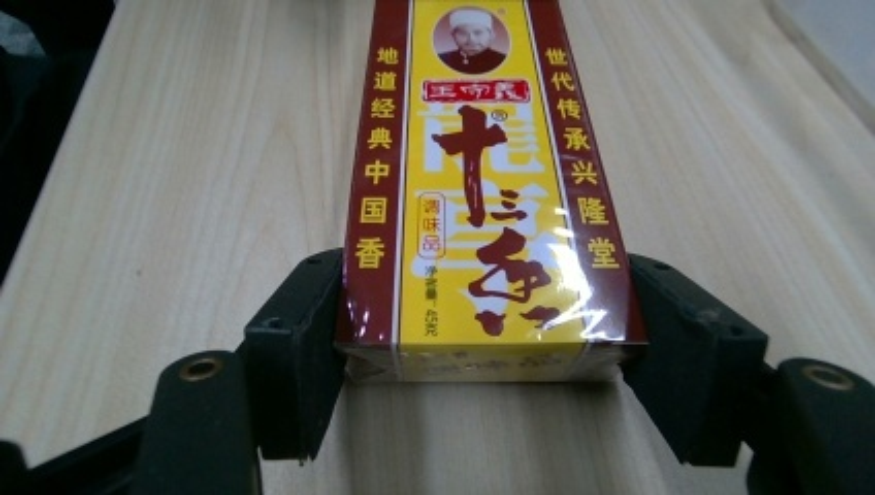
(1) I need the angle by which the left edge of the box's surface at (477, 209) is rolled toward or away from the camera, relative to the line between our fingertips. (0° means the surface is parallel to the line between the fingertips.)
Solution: 0°
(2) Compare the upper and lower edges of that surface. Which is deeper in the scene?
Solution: upper
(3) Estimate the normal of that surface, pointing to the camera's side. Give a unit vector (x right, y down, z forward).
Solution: (0.01, -0.47, -0.88)
